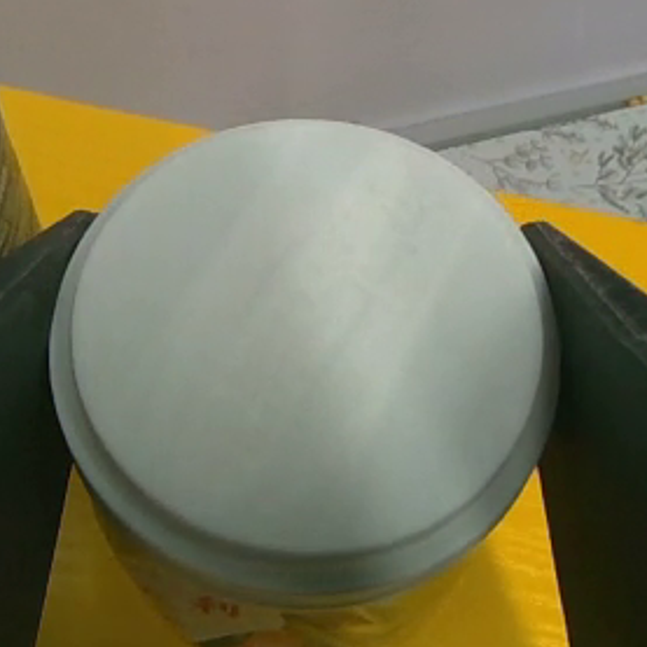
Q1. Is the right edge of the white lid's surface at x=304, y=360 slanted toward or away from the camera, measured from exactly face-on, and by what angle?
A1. 3° away

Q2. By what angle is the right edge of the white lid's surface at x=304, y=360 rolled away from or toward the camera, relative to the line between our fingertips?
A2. 3° away

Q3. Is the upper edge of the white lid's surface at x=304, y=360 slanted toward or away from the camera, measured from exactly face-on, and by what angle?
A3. 25° away

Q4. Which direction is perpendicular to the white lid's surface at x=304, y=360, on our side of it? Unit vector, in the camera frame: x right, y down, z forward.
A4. x=0.06, y=-0.46, z=-0.89

